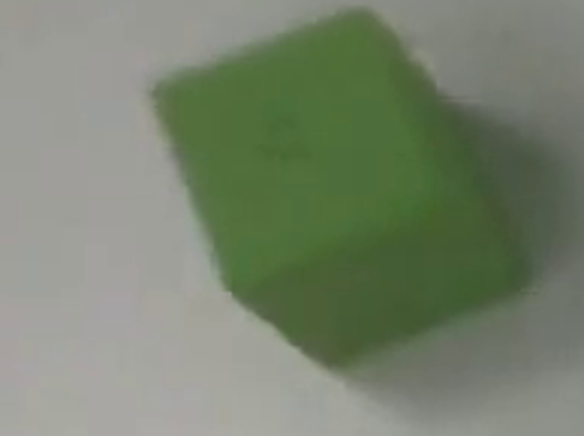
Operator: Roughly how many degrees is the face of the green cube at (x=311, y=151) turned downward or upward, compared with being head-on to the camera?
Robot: Up by 24 degrees.
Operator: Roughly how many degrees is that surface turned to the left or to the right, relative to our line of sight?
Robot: Left by 23 degrees.
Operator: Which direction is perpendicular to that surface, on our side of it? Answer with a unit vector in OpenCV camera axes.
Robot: [-0.37, -0.36, -0.86]
